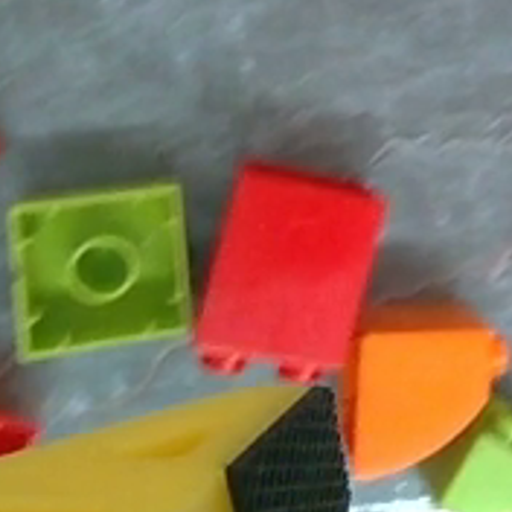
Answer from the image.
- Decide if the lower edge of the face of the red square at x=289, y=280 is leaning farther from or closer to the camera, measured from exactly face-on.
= Farther.
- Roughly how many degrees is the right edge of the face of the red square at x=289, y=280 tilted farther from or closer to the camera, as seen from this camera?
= Farther by 4 deg.
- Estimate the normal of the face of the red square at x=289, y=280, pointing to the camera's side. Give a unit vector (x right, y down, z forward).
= (0.05, 0.18, -0.98)
